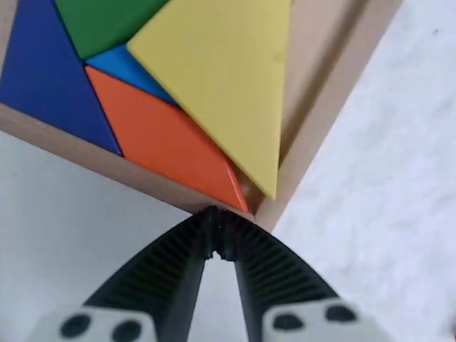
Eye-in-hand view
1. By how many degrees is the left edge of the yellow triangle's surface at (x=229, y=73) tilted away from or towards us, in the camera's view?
Towards us by 1°.
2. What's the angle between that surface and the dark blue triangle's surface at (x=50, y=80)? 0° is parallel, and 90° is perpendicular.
6°.
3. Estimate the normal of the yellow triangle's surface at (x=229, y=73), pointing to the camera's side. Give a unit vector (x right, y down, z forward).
(0.01, 0.24, -0.97)
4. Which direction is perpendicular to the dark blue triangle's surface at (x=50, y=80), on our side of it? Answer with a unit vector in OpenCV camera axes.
(-0.09, 0.28, -0.95)
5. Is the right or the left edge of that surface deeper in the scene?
The left edge.
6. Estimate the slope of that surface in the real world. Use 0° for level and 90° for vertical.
3°.
